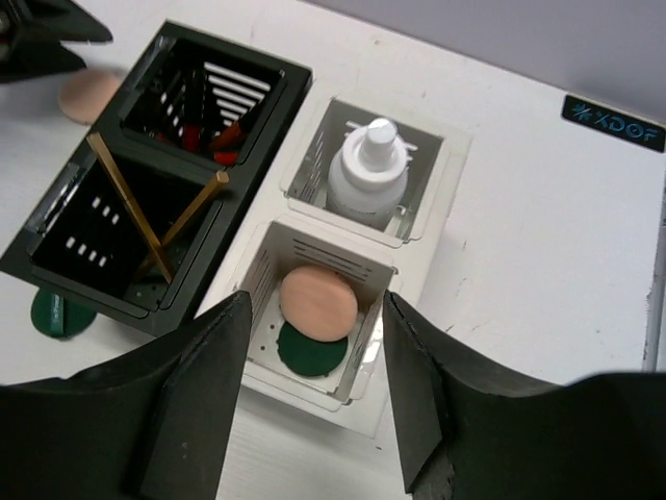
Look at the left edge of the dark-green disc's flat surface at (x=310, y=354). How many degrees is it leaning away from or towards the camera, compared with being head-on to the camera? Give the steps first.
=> Normal (right, down, forward): x=-0.03, y=-0.29, z=-0.96
Result: 5° away
